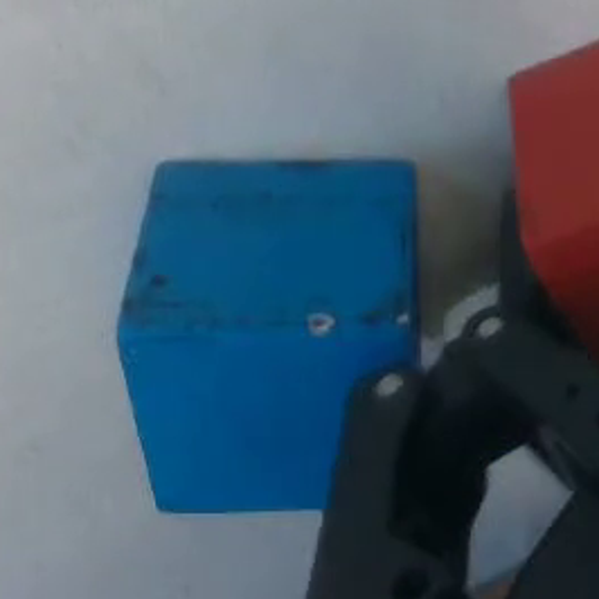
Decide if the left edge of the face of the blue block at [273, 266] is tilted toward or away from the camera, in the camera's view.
away
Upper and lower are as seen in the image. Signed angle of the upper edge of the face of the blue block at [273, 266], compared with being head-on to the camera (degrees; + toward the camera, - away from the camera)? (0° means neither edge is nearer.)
-48
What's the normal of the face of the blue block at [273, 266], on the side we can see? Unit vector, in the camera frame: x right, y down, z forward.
(-0.11, -0.73, -0.68)
